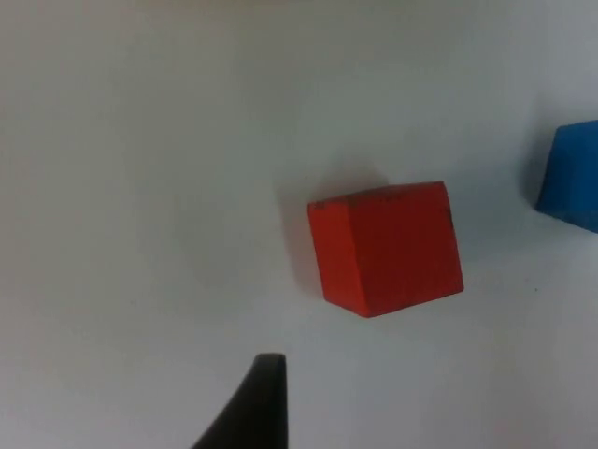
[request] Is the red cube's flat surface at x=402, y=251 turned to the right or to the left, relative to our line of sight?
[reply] to the right
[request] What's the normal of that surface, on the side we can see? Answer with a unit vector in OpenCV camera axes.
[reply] x=0.30, y=-0.02, z=-0.96
